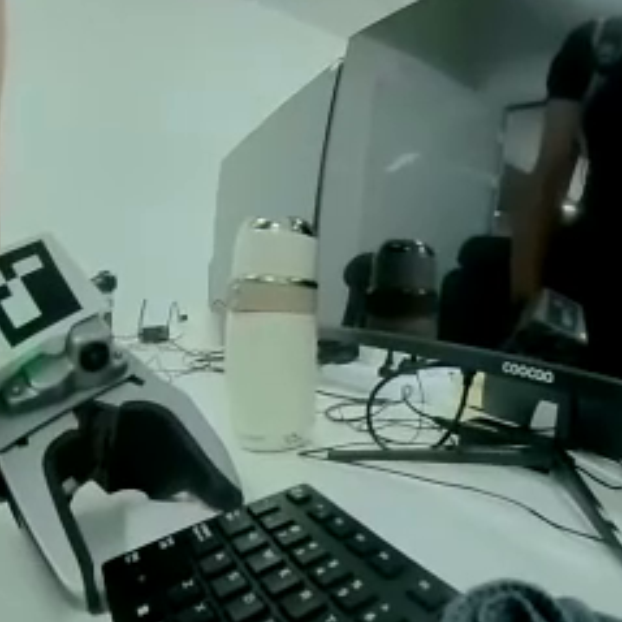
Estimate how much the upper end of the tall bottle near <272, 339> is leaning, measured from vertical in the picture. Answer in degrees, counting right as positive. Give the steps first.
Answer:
Ends: upper <284, 222>; lower <271, 452>
Result: 3
